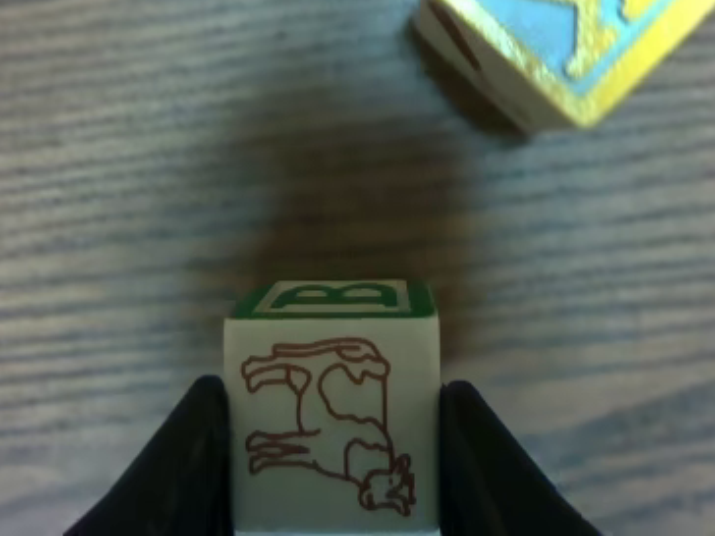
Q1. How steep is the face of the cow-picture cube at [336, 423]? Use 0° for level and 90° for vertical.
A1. 9 deg

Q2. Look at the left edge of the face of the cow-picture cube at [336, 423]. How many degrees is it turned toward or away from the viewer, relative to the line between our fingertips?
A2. 1 deg away

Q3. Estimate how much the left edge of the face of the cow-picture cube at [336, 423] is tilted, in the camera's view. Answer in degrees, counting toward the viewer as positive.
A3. -3

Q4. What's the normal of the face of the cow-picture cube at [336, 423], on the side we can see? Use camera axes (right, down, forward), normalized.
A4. x=-0.02, y=0.01, z=-1.00

